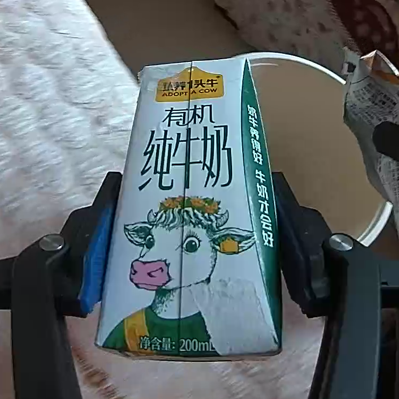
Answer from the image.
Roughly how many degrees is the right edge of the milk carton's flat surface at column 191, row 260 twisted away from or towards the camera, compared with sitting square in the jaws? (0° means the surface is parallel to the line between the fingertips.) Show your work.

Normal (right, down, forward): [-0.11, -0.47, -0.88]
Line between the fingertips: [1.00, 0.00, 0.04]
Result: Towards by 8 degrees.

